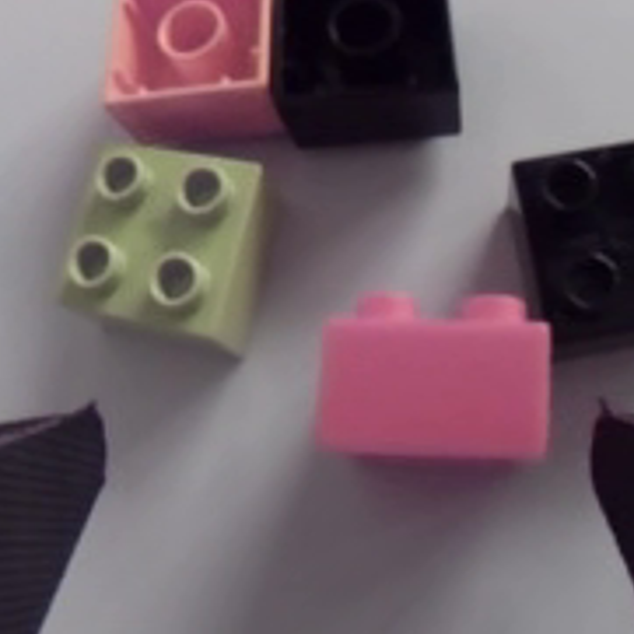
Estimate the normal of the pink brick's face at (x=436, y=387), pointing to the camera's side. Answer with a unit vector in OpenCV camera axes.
x=-0.19, y=-0.19, z=-0.96
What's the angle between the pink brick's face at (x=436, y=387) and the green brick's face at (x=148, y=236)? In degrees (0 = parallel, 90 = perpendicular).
2°.
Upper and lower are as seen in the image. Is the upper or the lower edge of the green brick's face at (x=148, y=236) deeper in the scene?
The upper edge.
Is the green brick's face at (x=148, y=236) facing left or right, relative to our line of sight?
Left.
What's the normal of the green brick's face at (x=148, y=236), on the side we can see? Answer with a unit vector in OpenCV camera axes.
x=-0.17, y=-0.22, z=-0.96
